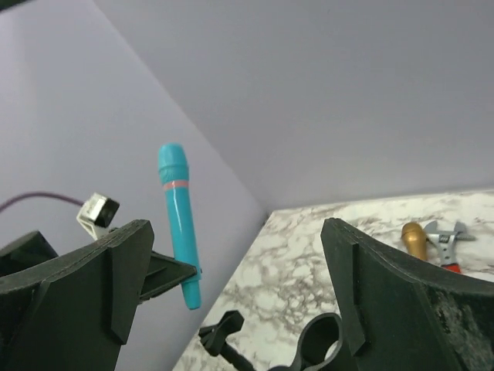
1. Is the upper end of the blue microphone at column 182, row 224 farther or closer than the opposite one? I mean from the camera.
farther
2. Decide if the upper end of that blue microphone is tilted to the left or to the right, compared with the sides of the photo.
left
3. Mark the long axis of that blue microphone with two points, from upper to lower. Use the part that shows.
column 169, row 143 and column 195, row 309
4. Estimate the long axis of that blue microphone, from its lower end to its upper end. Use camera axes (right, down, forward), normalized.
[-0.20, -0.95, 0.24]
